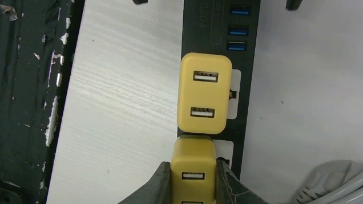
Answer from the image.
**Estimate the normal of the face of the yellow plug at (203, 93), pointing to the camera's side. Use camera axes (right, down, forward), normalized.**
x=-0.05, y=0.09, z=-0.99

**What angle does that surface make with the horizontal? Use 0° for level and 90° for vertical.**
5°

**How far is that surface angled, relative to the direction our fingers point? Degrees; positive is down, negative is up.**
-37

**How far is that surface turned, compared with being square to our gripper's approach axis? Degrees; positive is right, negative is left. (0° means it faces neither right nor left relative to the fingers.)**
0

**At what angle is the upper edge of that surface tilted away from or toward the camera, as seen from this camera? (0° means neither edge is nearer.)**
3° toward

